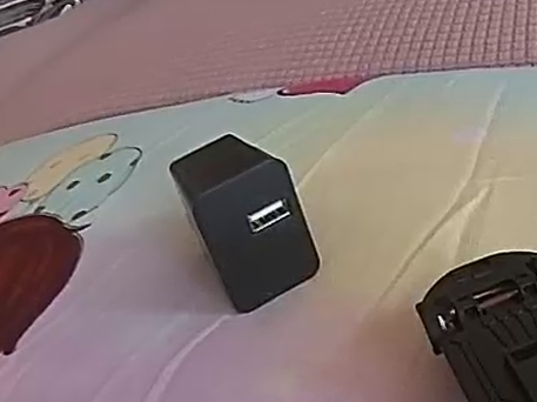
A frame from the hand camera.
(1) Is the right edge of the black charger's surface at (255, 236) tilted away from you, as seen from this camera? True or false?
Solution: true
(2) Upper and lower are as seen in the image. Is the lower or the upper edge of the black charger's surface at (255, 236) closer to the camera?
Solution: upper
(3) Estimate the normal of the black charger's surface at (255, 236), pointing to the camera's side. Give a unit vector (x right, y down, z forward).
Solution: (0.26, 0.25, -0.93)
